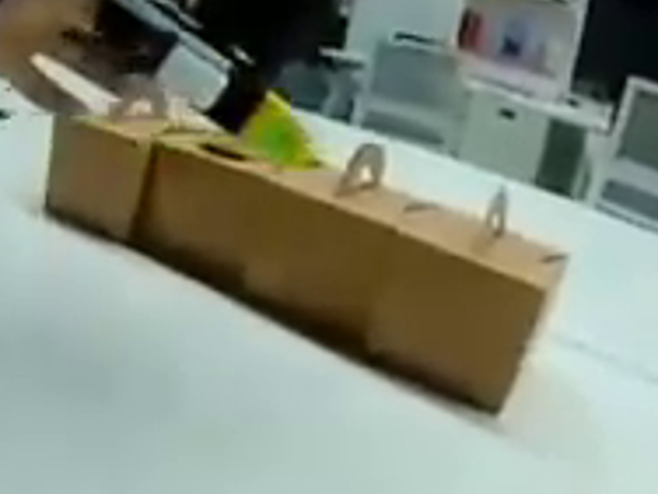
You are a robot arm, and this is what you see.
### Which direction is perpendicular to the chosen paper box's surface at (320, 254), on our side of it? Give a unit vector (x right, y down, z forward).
(-0.52, 0.15, -0.84)

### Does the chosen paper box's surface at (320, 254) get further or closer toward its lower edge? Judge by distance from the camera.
Further

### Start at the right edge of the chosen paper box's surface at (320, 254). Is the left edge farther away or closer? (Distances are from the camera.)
Farther away

